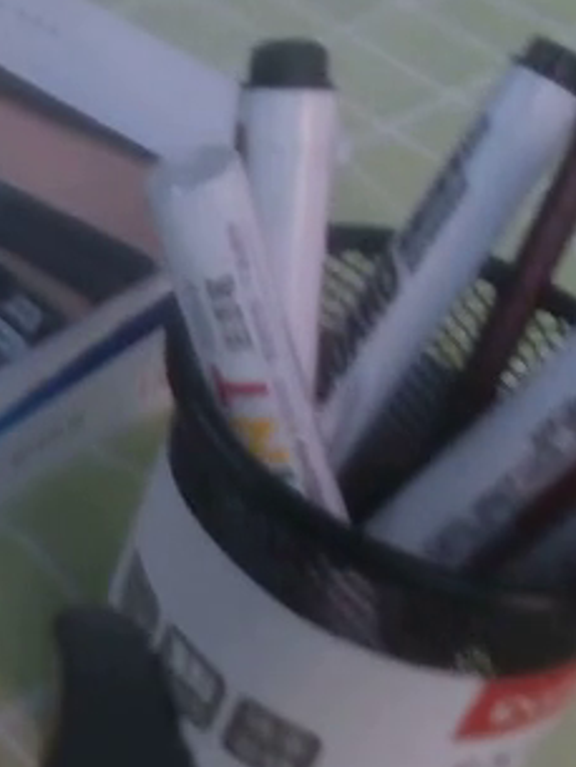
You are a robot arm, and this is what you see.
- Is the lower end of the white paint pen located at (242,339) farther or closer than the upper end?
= Farther.
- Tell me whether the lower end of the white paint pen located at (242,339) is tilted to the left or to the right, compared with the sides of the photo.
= Right.
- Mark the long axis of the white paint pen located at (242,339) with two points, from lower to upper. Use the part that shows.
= (317,524) and (170,157)
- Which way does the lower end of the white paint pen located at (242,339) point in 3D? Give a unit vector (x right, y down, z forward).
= x=0.30, y=0.80, z=0.52
